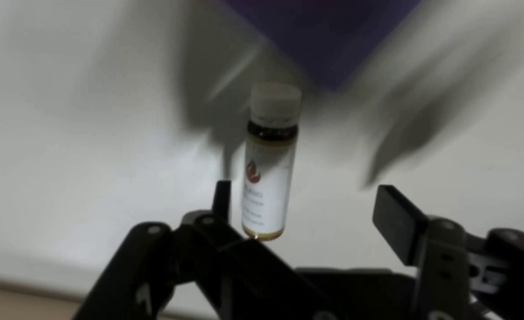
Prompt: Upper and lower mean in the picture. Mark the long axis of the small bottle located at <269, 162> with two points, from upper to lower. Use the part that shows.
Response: <282, 83> and <255, 239>

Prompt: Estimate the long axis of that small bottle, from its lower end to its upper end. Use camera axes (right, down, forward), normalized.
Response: (0.14, -0.90, -0.40)

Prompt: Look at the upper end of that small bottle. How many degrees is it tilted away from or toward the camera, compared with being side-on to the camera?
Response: 26° toward the camera

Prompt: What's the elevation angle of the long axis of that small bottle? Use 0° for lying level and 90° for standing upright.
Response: 5°

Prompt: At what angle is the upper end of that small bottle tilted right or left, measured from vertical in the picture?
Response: 10° right

